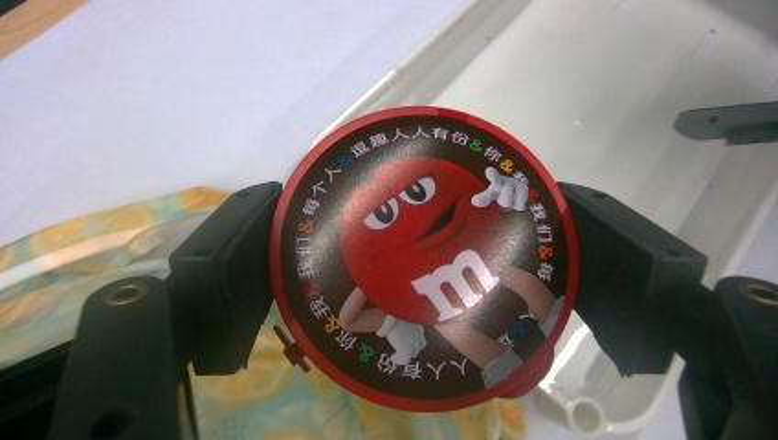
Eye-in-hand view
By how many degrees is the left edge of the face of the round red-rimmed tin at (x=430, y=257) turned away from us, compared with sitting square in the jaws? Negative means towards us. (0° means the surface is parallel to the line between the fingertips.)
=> 0
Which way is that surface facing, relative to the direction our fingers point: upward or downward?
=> up
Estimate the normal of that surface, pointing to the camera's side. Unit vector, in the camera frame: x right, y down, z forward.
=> x=0.00, y=-0.19, z=-0.98
